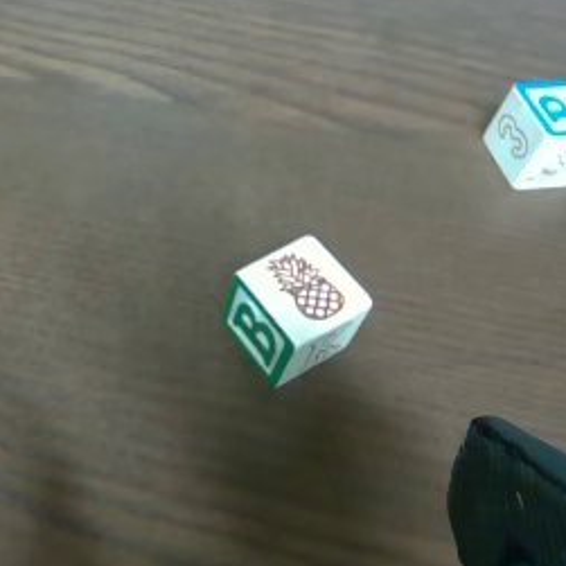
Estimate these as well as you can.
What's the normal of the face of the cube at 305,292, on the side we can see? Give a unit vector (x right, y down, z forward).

[0.21, -0.52, -0.83]

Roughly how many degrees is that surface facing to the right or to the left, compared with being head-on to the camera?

right by 16 degrees

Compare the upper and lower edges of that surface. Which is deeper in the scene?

upper

